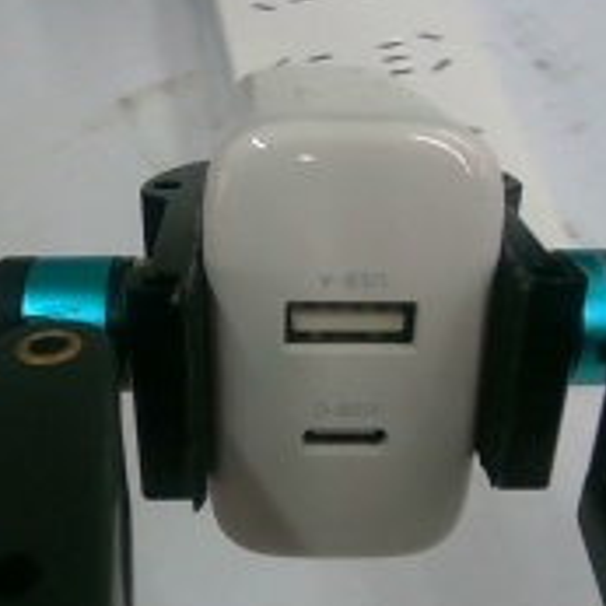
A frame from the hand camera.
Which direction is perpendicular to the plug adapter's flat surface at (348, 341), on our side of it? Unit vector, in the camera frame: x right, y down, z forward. x=0.04, y=0.33, z=-0.94
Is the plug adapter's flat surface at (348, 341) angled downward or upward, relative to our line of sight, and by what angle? 22° down.
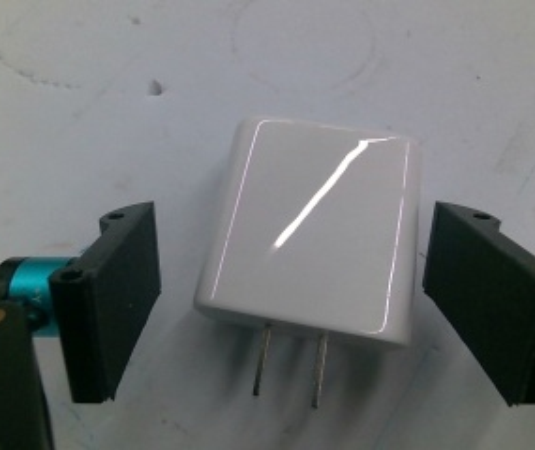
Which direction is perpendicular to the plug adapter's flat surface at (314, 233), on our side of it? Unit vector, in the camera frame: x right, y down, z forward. x=-0.01, y=-0.37, z=-0.93
